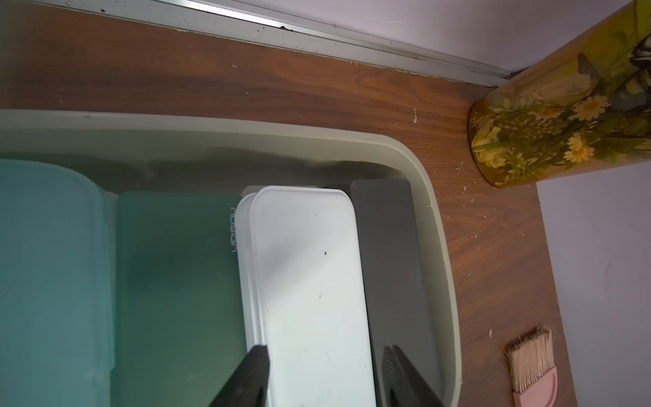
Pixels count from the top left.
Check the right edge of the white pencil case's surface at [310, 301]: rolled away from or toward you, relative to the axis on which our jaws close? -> Away.
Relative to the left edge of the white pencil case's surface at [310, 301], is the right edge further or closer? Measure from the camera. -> Further.
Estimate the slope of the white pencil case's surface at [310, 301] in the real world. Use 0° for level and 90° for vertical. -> 5°.
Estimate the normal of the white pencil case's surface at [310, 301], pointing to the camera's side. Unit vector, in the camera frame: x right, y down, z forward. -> [0.49, -0.16, -0.86]
